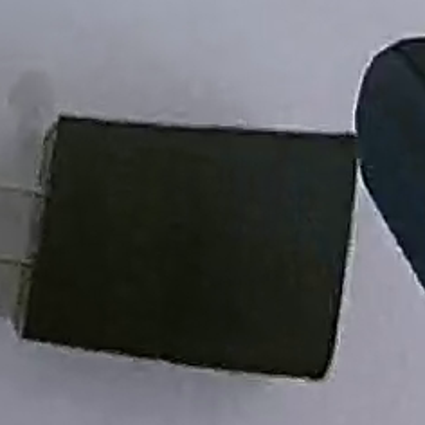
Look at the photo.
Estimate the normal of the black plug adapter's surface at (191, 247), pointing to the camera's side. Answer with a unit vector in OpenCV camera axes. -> (0.18, -0.03, -0.98)
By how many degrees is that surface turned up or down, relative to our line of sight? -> 0°.
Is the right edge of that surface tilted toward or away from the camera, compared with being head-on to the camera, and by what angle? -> 9° away from the camera.
